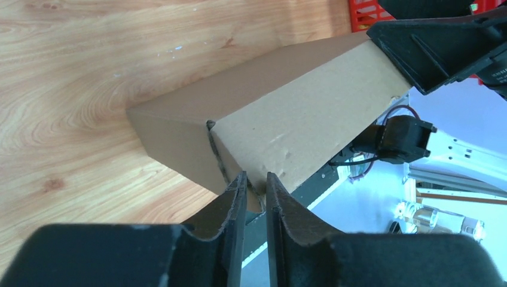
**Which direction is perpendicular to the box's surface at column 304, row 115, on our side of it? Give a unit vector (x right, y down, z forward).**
[0.36, -0.33, -0.87]

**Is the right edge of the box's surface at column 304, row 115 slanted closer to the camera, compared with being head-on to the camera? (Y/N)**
N

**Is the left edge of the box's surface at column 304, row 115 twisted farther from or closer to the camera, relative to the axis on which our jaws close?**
Closer

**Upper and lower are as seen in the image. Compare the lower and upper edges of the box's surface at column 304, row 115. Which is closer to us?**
Lower

